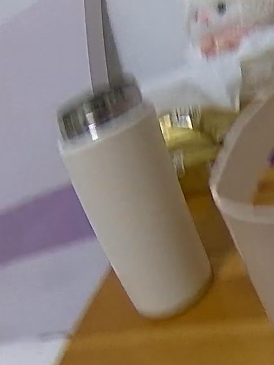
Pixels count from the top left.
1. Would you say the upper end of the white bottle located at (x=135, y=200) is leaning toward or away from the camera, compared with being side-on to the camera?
Toward the camera.
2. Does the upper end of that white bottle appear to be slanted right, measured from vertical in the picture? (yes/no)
No.
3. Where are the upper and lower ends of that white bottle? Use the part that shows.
(x=100, y=87) and (x=181, y=311)
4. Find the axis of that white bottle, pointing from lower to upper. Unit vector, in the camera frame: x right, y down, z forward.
x=-0.36, y=-0.88, z=-0.32
